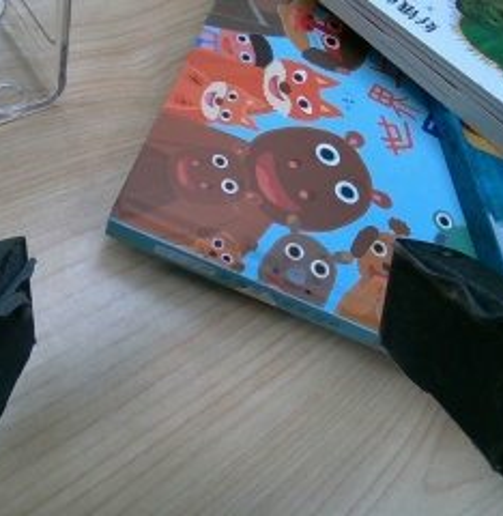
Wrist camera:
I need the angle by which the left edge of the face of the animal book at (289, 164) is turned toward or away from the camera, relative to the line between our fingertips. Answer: toward by 12°
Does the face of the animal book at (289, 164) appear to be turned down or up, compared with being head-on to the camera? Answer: up
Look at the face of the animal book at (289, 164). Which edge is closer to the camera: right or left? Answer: left
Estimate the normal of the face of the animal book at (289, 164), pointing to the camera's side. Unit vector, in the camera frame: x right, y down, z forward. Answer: [0.37, -0.40, -0.84]
